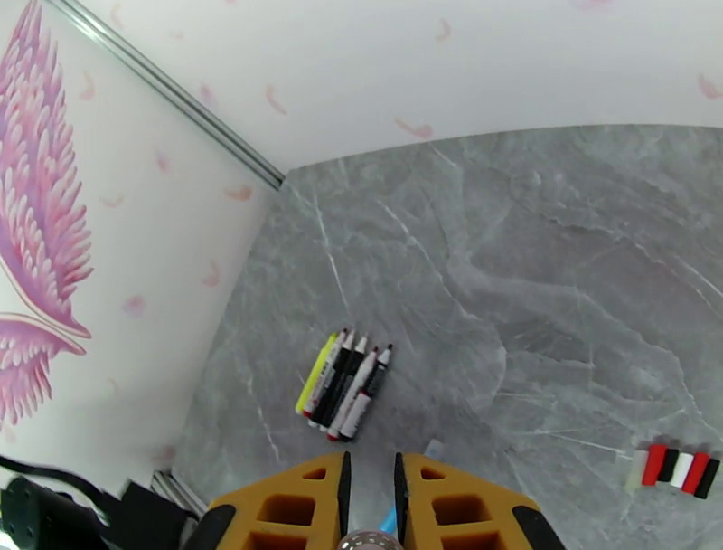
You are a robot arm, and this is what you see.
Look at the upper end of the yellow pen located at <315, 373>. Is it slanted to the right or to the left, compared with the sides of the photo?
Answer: to the right
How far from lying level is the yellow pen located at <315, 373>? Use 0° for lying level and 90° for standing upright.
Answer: 1°
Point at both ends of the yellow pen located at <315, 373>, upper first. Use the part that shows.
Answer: <334, 332> and <296, 413>
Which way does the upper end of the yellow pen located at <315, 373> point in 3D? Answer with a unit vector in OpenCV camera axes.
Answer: (0.42, -0.88, 0.24)
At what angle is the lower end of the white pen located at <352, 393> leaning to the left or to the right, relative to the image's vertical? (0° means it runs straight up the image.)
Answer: 27° to the left
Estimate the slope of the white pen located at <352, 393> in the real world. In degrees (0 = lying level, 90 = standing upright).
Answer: 2°
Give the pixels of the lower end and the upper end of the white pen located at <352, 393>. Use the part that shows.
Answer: <328, 438> and <376, 347>
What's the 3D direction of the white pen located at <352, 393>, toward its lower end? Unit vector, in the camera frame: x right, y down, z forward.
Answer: (-0.46, 0.86, -0.22)
